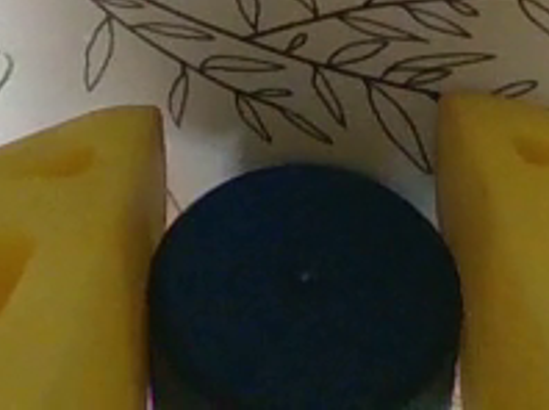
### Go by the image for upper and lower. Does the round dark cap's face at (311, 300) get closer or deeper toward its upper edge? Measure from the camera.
deeper

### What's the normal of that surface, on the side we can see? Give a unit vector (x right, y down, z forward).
(-0.01, -0.50, -0.87)

